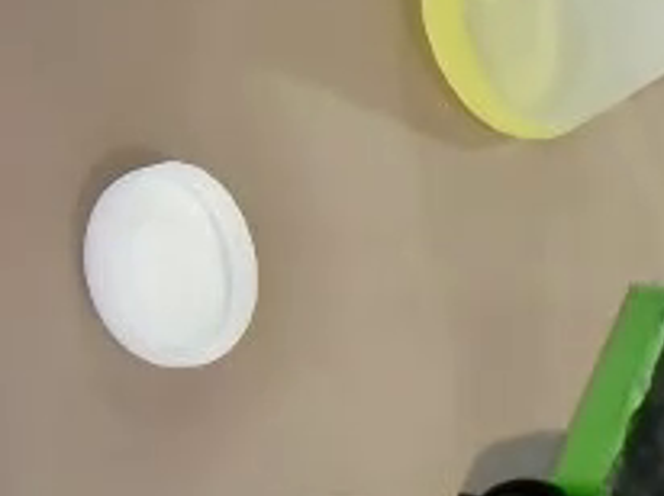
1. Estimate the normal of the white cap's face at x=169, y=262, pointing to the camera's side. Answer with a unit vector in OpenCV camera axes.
(0.71, -0.15, -0.68)
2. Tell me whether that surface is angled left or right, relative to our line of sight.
right
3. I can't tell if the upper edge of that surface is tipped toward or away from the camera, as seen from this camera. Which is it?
away
